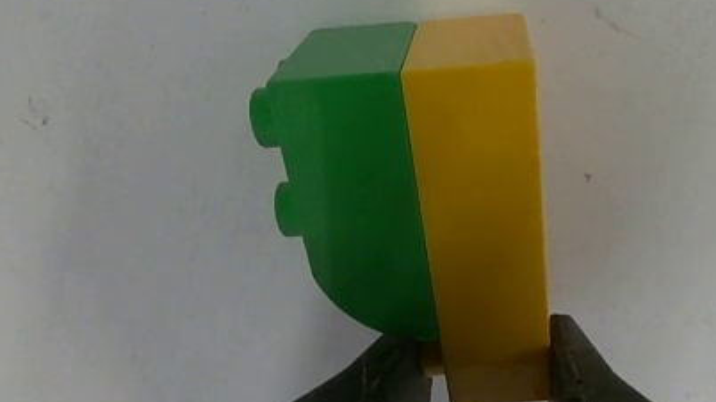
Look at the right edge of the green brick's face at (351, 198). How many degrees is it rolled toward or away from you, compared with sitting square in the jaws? 1° away
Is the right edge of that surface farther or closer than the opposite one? closer
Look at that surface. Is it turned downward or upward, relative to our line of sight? down
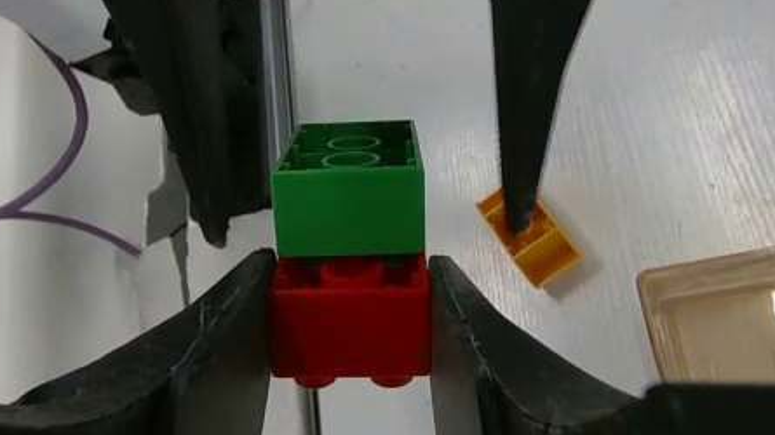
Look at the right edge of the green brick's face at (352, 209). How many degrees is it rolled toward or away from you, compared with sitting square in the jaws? 0°
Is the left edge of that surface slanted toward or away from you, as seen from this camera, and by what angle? 3° away
